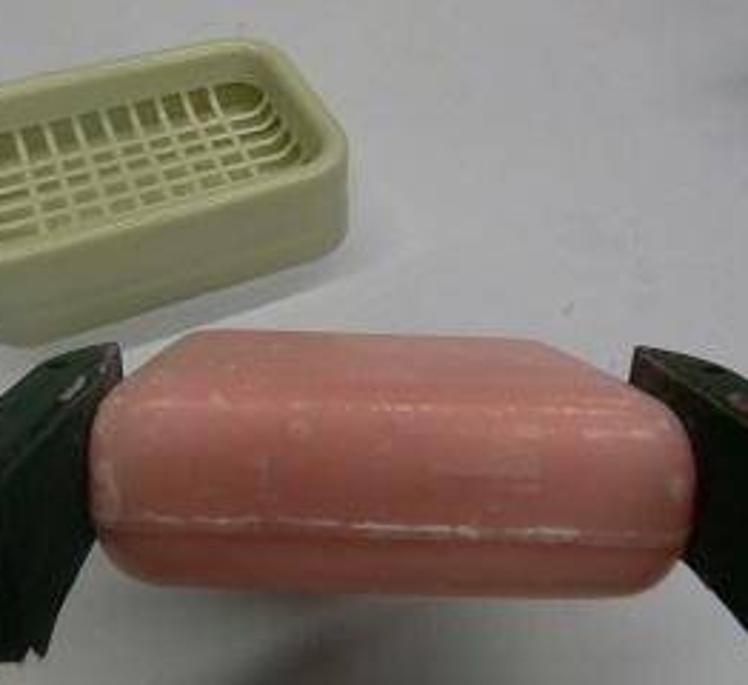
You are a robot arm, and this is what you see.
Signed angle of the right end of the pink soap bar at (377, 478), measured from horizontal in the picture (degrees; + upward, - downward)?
-2

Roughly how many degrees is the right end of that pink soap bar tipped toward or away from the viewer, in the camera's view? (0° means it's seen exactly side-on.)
Away from the viewer by 6 degrees

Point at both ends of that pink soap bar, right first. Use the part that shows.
(694, 490) and (89, 467)

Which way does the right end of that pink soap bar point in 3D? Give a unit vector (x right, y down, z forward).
[1.00, 0.03, 0.07]

